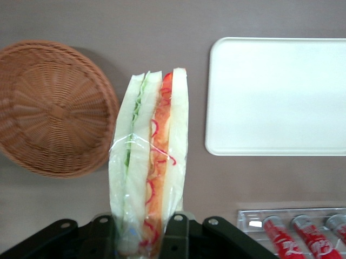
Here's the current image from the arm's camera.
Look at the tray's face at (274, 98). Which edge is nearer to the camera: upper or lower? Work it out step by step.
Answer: Normal (right, down, forward): (0.00, 0.30, -0.95)
Result: Upper.
